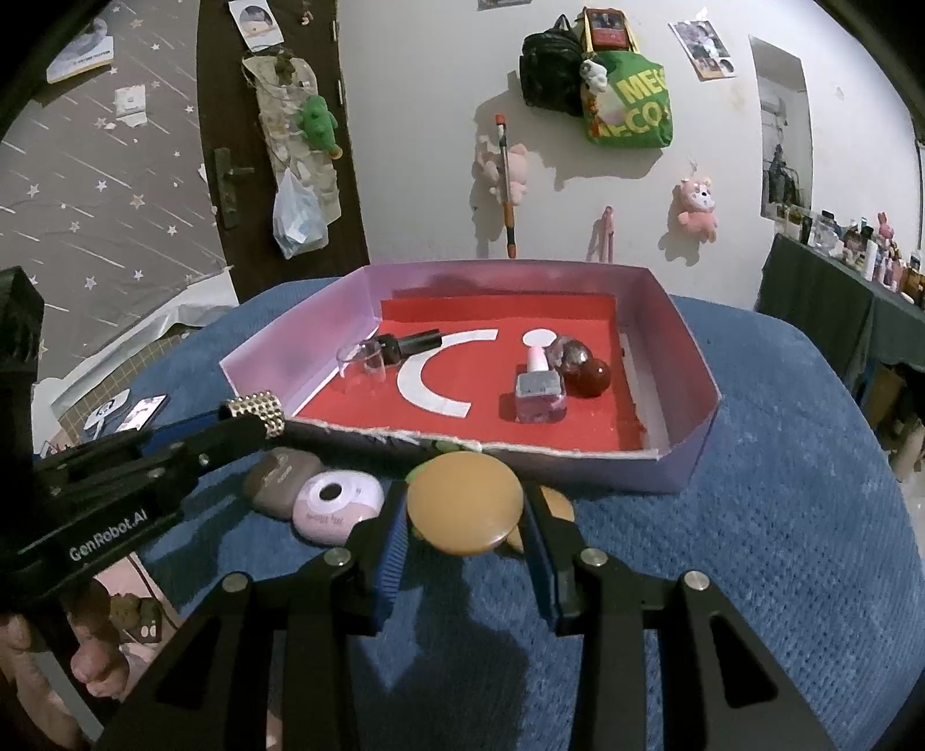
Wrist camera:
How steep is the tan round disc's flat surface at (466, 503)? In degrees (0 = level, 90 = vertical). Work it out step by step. Normal (right, down, forward): [-0.10, -0.72, -0.69]
Up: [-0.10, -0.83, -0.54]
Result: 11 degrees.
